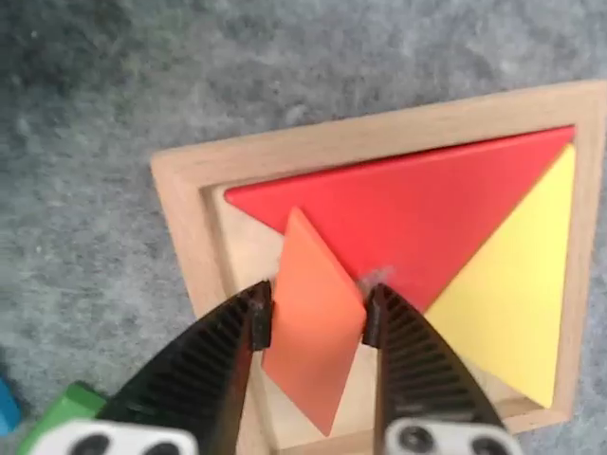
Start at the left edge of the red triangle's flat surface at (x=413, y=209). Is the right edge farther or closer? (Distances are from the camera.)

farther

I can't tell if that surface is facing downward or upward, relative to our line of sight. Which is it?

down

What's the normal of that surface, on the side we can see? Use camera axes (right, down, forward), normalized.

[0.16, 0.36, -0.92]

